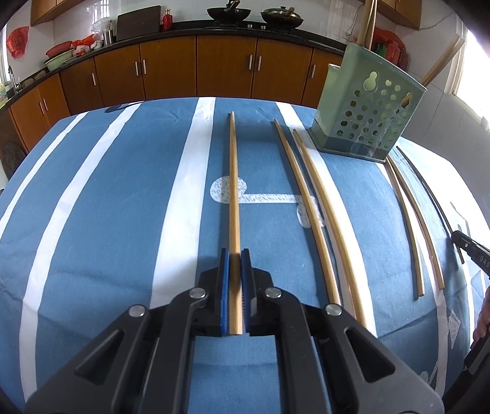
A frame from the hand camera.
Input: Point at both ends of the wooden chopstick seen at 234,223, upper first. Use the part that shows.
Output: 232,111 and 236,334
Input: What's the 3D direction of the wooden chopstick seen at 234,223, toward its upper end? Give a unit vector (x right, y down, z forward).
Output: x=-0.05, y=-0.77, z=0.64
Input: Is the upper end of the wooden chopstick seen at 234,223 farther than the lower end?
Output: yes
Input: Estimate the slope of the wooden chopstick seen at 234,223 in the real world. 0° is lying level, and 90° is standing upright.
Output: 2°
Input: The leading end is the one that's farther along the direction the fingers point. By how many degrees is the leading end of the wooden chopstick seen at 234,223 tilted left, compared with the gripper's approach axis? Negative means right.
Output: 1
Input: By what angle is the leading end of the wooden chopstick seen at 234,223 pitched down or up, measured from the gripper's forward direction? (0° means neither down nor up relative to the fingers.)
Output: up by 35°
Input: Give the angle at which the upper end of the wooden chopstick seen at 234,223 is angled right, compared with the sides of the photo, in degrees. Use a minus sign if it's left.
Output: -1
